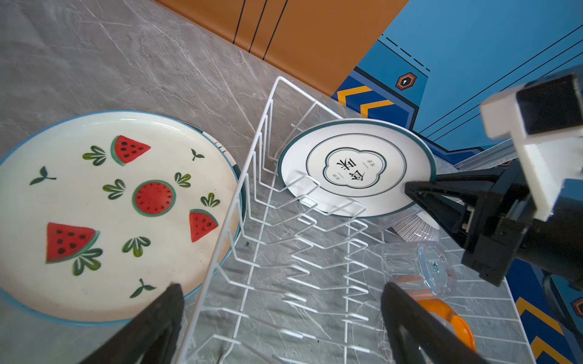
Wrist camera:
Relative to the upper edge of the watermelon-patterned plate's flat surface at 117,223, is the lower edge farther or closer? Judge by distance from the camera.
Closer.
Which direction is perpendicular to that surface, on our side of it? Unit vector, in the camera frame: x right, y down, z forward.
[0.52, -0.46, -0.72]
